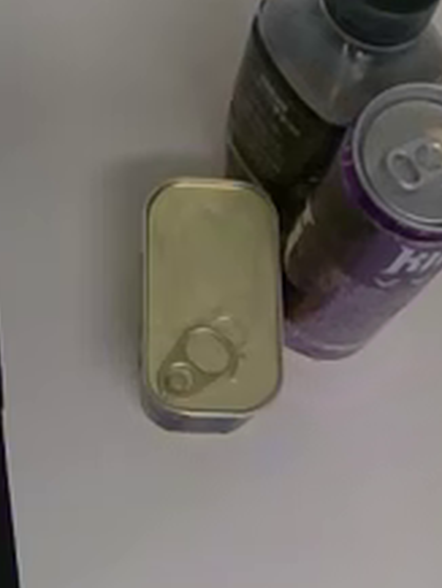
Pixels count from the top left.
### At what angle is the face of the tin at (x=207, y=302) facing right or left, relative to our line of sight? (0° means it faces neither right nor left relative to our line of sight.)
Right by 7°.

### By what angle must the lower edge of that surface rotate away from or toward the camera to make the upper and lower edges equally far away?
Turn it away from the camera by 17°.

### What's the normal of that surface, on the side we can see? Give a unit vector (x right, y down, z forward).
(0.13, -0.30, -0.95)

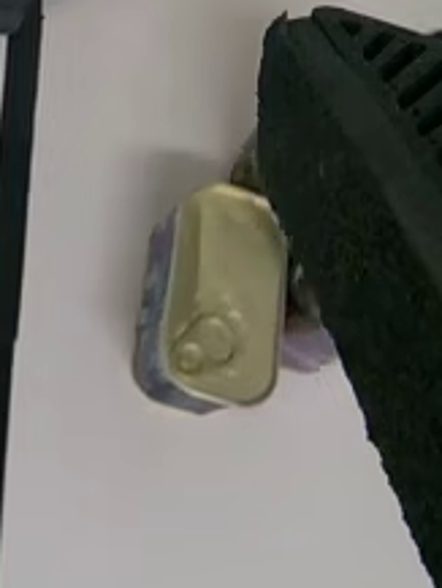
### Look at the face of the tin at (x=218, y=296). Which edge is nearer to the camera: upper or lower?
Lower.

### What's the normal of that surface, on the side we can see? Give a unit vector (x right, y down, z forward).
(0.38, -0.22, -0.90)

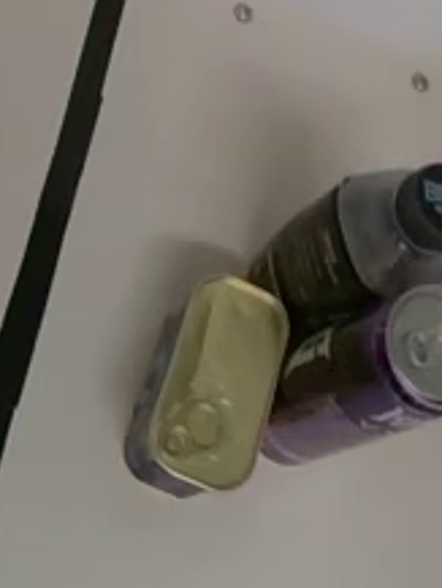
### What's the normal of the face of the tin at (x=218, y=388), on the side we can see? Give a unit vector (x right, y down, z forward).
(0.37, -0.23, -0.90)

